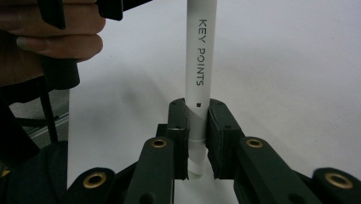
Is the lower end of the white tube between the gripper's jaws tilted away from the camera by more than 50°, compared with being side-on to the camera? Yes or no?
No

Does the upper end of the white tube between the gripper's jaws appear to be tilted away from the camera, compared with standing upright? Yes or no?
Yes

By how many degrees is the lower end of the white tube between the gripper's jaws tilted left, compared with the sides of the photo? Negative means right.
3

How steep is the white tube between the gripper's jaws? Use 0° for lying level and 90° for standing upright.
67°

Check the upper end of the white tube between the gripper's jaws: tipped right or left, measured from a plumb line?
Right

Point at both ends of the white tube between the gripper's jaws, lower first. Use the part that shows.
(x=195, y=175) and (x=202, y=0)

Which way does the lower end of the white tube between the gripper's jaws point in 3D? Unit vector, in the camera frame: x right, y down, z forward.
(0.00, 0.90, 0.44)

